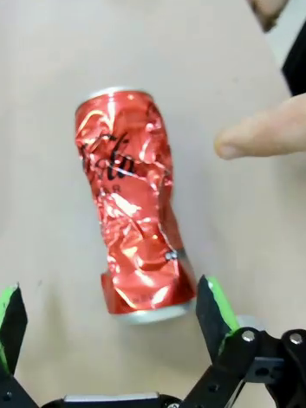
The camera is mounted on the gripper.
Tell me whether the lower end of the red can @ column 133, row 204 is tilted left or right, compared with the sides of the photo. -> right
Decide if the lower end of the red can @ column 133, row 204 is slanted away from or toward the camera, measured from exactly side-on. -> toward
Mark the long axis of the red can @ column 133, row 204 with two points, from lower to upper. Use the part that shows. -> column 150, row 321 and column 113, row 87
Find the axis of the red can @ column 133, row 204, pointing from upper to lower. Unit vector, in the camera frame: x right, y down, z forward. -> x=0.17, y=0.96, z=-0.23
